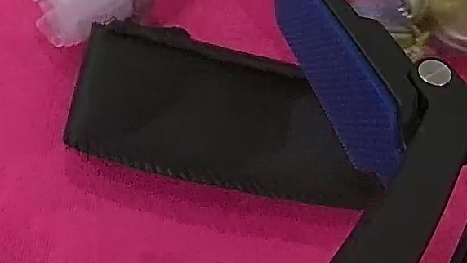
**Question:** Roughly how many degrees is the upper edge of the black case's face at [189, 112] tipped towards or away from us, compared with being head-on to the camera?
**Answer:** 3° away.

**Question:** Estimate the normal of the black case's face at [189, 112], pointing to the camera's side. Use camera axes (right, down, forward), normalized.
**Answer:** [0.15, -0.01, -0.99]

